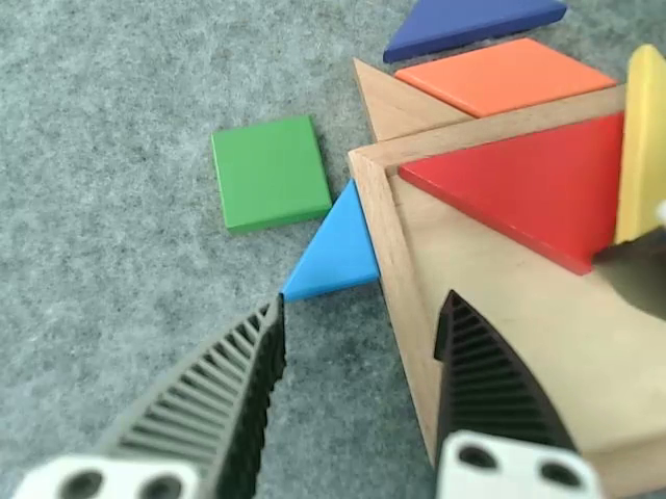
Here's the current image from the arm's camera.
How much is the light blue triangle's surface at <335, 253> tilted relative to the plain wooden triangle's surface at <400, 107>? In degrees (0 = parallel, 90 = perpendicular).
3 degrees
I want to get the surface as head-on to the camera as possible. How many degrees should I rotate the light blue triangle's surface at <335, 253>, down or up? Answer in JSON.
{"turn": "down", "degrees": 14}
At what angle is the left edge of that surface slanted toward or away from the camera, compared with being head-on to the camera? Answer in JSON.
{"direction": "toward", "degrees": 4}
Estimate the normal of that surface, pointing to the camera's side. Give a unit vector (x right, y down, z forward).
(0.05, -0.24, -0.97)
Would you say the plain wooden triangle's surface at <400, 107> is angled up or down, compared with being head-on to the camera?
up
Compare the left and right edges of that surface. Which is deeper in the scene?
the right edge
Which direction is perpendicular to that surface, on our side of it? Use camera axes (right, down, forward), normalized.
(0.08, -0.29, -0.95)
